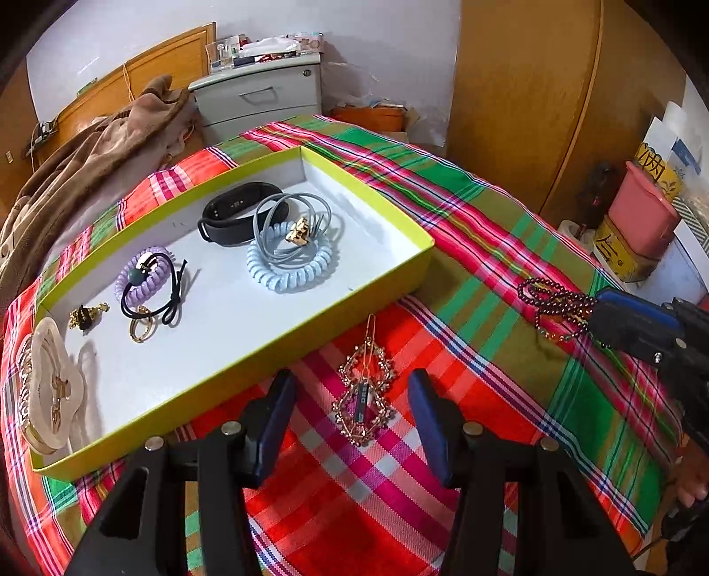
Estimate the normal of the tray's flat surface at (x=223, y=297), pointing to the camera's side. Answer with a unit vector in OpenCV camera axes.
[0.01, -0.60, -0.80]
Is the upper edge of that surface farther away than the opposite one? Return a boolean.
true
